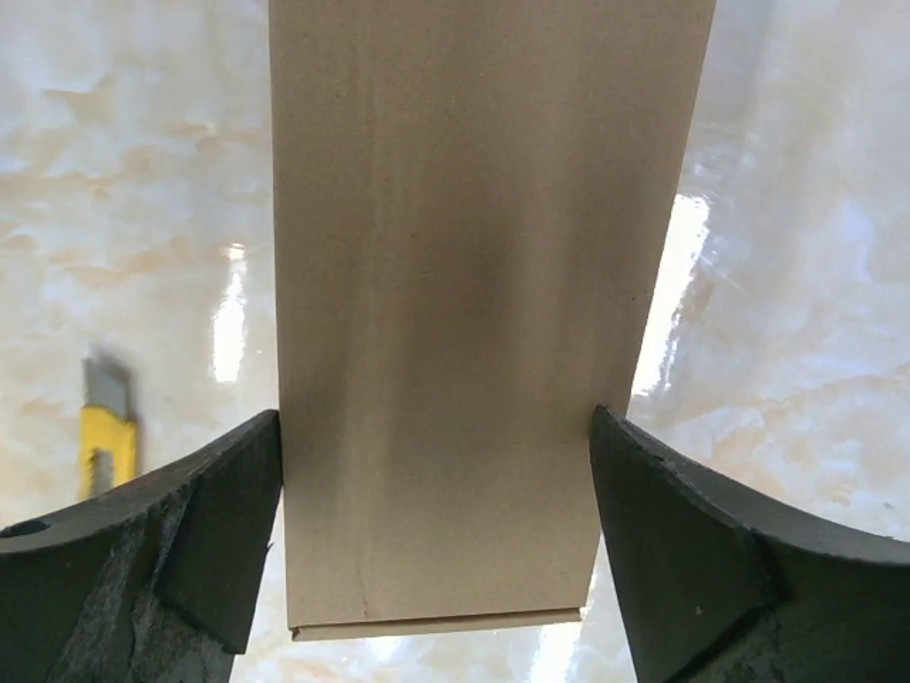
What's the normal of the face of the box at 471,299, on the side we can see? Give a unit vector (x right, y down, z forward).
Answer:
x=0.12, y=0.33, z=-0.94
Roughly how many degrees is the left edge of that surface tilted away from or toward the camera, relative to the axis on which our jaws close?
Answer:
6 degrees toward.
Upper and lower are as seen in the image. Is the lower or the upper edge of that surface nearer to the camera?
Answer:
Upper.
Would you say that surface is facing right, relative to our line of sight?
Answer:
Yes.
